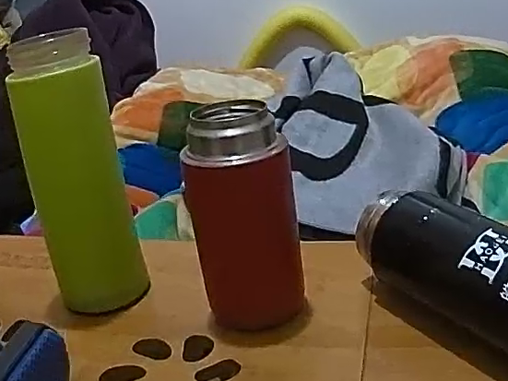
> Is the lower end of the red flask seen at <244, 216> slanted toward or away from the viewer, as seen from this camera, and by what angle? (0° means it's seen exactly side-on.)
24 deg away
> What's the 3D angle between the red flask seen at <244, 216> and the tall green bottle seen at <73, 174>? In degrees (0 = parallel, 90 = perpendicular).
2 deg
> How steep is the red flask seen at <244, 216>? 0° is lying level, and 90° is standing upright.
87 deg
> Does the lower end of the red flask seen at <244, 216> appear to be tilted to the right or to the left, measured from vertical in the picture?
Right
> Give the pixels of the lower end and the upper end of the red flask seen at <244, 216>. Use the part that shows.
<262, 331> and <227, 101>
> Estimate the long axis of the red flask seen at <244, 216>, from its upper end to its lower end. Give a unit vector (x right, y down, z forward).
[0.13, 0.93, 0.35]
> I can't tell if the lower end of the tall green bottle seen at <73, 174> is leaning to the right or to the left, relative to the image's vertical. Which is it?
Right
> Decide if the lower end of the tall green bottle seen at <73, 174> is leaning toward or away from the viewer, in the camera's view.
Away
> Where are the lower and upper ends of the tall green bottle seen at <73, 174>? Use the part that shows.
<109, 314> and <47, 33>
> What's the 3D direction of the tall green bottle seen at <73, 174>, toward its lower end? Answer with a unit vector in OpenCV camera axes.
[0.11, 0.92, 0.38]
